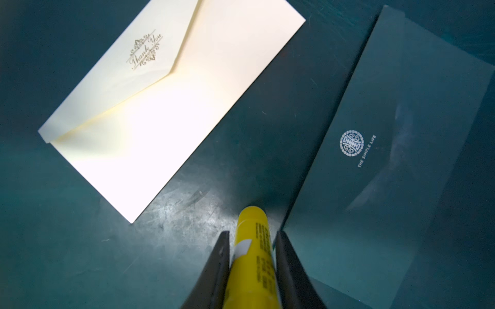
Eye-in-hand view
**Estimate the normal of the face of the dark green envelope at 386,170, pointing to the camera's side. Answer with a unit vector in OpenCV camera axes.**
(0.01, 0.05, -1.00)

